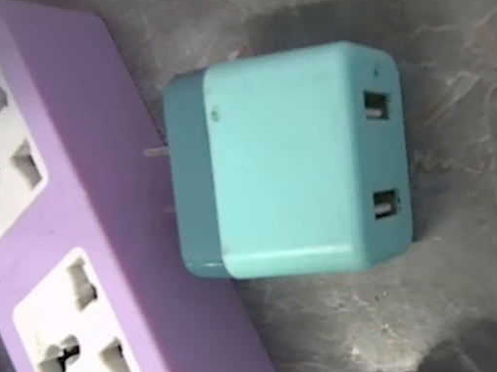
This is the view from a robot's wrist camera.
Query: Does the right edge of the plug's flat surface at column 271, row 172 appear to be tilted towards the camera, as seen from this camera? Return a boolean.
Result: True
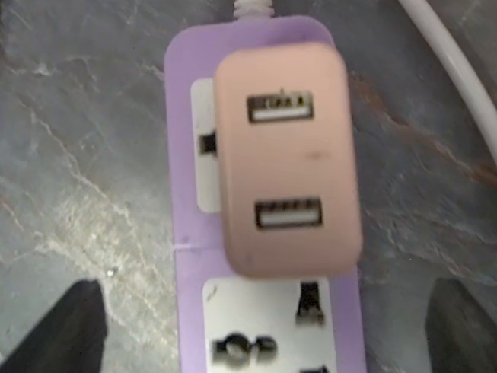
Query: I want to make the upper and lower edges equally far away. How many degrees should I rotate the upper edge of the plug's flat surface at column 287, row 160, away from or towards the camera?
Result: Turn it away from the camera by 7 degrees
